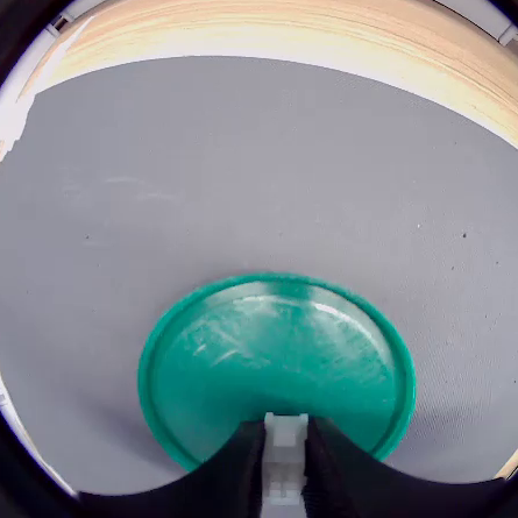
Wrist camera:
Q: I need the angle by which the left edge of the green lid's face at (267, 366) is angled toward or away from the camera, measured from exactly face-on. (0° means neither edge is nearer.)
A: away by 6 deg
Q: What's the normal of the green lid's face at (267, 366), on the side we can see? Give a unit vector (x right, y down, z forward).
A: [-0.12, 0.01, -0.99]
